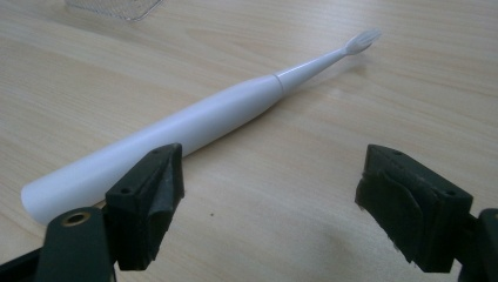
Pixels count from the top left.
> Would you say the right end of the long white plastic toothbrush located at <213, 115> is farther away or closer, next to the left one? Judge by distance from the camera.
farther away
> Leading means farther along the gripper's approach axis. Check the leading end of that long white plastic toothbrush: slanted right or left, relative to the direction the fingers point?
right
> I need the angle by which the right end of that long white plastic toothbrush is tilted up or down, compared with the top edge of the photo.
up by 25°
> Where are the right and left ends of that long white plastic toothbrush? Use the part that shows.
<381, 36> and <23, 204>
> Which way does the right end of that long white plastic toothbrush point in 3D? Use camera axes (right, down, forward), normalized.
[0.87, -0.44, 0.22]
